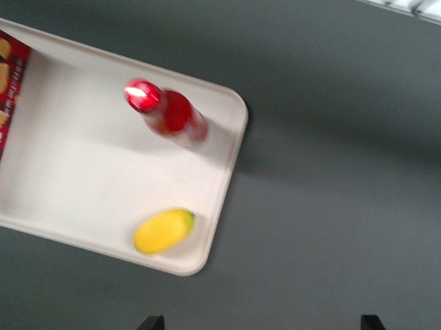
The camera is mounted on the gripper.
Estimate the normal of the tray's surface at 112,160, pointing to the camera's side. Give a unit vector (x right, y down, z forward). x=-0.13, y=-0.08, z=-0.99
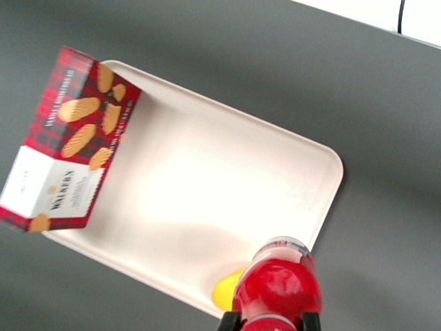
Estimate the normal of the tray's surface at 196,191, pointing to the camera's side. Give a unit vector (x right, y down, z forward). x=-0.28, y=-0.14, z=-0.95
